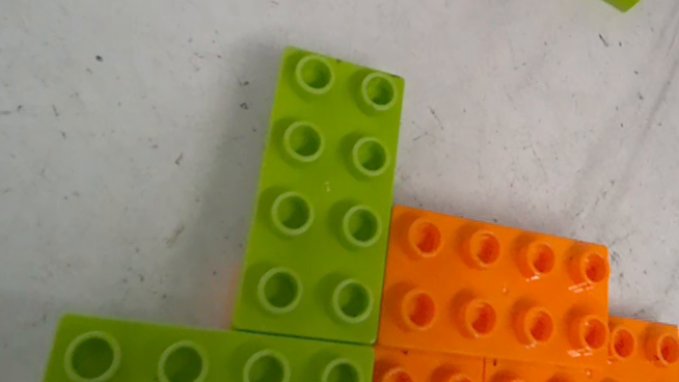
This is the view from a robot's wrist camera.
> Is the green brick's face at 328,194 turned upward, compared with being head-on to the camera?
Yes.
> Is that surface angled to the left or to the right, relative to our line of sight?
To the right.
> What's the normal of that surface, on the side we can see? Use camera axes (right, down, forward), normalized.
(0.24, -0.24, -0.94)
